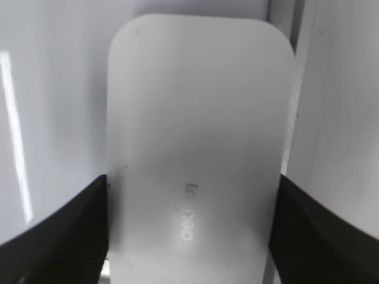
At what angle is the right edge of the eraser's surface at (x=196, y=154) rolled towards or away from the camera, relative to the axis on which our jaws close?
2° towards the camera
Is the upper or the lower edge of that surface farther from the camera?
The lower edge
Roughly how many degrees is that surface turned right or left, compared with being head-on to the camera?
1° right
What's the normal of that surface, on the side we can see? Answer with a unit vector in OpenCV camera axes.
(0.00, 0.22, -0.98)
